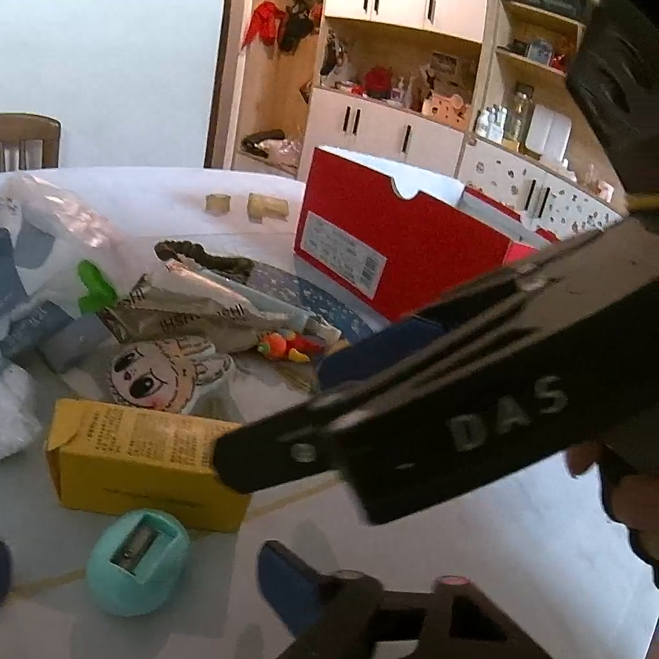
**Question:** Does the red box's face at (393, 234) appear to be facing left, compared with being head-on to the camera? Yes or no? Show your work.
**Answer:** Normal (right, down, forward): (-0.70, 0.10, -0.71)
Result: yes

